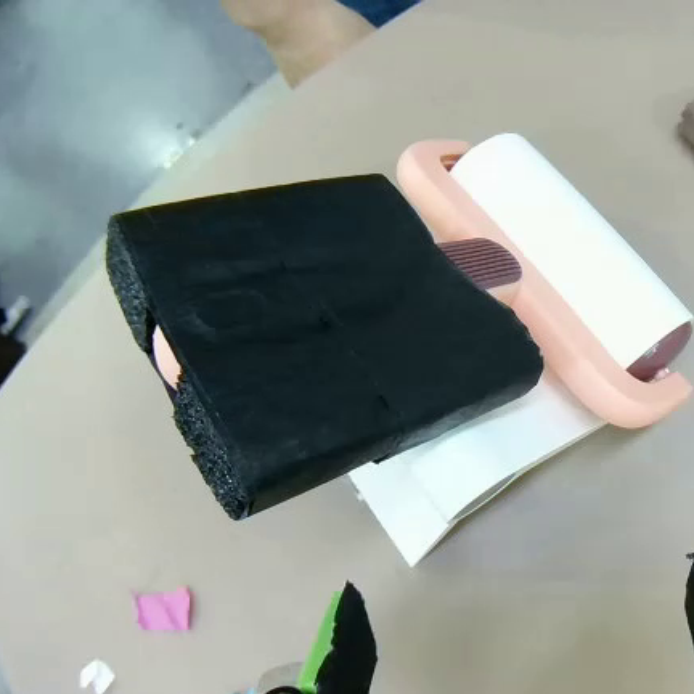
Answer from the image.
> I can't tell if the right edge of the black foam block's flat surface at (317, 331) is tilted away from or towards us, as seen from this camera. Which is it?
away
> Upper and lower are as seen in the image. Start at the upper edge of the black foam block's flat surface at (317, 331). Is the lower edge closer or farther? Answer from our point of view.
closer
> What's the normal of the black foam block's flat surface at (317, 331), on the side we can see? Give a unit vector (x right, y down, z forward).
(0.30, -0.58, -0.76)
